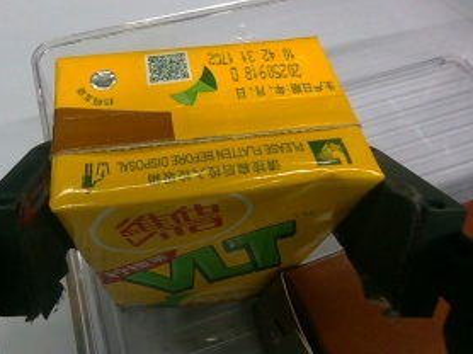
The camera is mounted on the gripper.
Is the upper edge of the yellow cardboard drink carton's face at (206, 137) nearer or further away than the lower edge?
further away
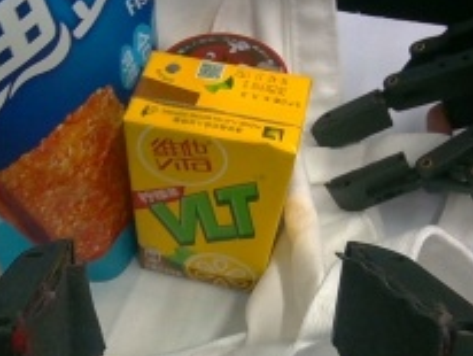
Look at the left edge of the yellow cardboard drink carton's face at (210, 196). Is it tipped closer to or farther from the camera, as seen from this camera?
farther
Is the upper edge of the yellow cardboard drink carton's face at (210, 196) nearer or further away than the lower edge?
nearer
